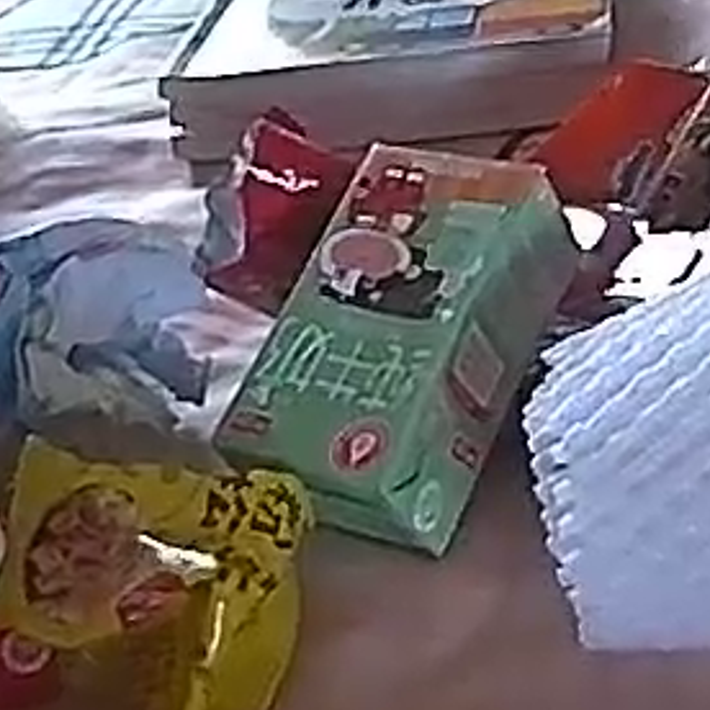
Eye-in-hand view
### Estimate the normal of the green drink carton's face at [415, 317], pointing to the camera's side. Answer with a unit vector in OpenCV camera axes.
x=-0.39, y=-0.54, z=-0.75

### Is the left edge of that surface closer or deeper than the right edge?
Deeper

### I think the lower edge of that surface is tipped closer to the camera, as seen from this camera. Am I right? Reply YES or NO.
YES

